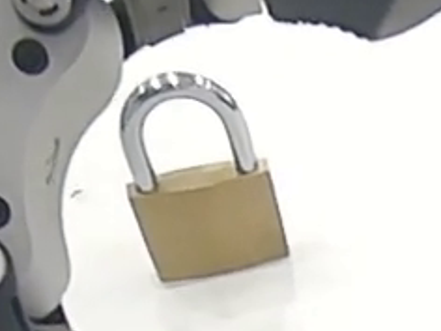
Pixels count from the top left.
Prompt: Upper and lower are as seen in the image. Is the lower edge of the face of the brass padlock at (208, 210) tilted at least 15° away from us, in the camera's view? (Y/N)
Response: Y

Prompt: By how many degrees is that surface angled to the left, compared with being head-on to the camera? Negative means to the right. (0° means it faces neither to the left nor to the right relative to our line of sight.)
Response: -2

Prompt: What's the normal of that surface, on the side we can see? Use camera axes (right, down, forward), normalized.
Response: x=0.04, y=0.41, z=-0.91

